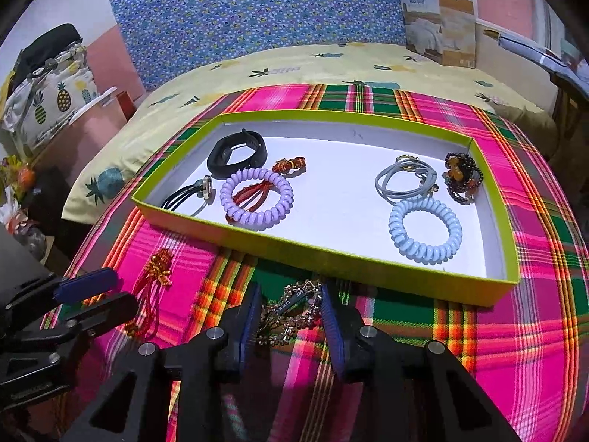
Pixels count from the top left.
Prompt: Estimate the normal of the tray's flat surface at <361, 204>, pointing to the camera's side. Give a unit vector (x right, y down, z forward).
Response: (-0.13, -0.64, -0.76)

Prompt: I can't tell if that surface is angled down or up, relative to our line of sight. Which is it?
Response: up

